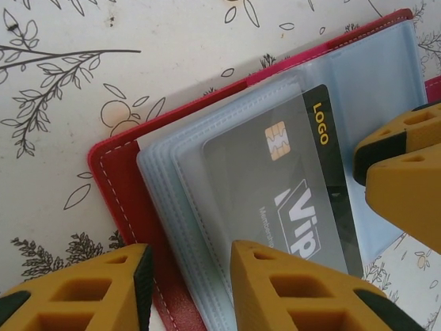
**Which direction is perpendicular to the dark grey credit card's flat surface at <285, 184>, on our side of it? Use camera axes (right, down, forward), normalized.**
[0.53, 0.16, -0.83]

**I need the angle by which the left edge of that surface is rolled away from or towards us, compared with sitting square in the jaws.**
Towards us by 27 deg

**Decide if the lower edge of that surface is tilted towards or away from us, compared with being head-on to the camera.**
Away from us

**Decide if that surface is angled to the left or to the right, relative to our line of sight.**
To the right

